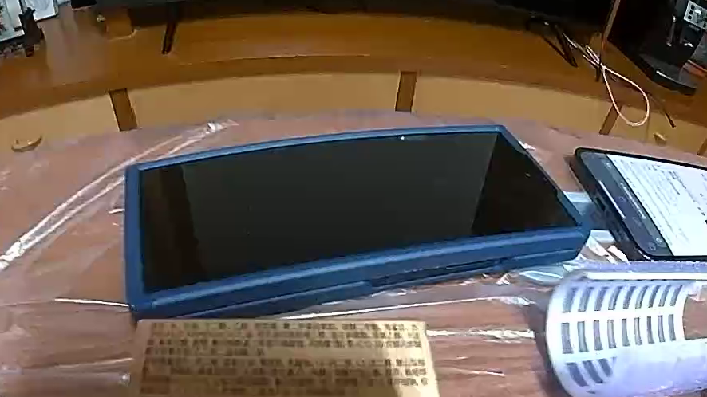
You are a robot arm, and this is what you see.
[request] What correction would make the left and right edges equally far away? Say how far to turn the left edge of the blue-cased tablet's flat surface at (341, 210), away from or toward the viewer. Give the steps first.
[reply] Normal (right, down, forward): [0.11, -0.75, -0.66]
Result: Turn it away from the viewer by 8°.
